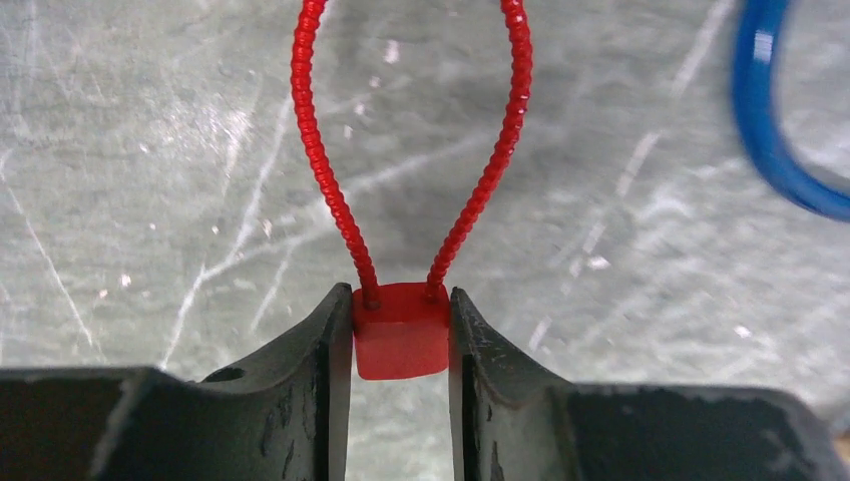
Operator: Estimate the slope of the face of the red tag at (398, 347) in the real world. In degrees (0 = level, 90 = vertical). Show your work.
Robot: Normal (right, down, forward): x=0.11, y=0.59, z=-0.80
Up: x=0.09, y=0.59, z=-0.80
Result: 1 degree
